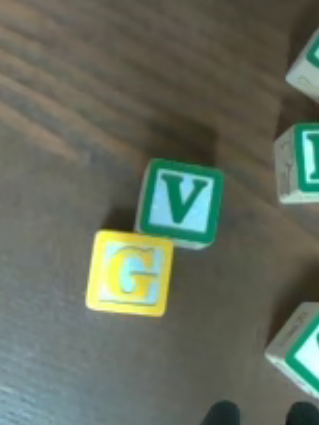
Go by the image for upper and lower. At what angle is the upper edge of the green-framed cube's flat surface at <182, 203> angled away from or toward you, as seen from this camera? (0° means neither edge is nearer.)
8° away from me.
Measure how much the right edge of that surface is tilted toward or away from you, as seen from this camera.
7° away from me.
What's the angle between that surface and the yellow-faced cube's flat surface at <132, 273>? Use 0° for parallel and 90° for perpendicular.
2°.
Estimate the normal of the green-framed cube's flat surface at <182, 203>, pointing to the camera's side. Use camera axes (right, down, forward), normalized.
x=0.08, y=-0.12, z=-0.99
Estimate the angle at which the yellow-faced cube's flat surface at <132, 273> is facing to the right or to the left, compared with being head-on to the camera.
4° to the right.
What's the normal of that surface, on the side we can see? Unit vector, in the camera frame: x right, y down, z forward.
x=0.10, y=-0.10, z=-0.99
